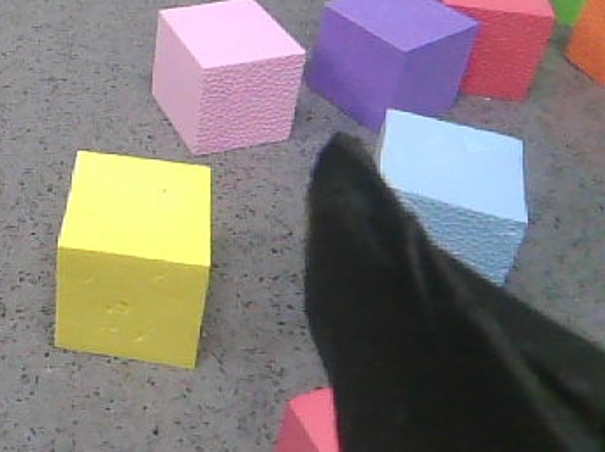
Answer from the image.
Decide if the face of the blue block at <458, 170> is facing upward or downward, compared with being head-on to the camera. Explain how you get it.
Normal (right, down, forward): (0.20, -0.71, -0.67)
Result: Up
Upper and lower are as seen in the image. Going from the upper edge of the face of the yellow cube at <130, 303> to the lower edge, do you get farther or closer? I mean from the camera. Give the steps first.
Normal (right, down, forward): (0.05, 0.69, -0.72)
Result: Farther
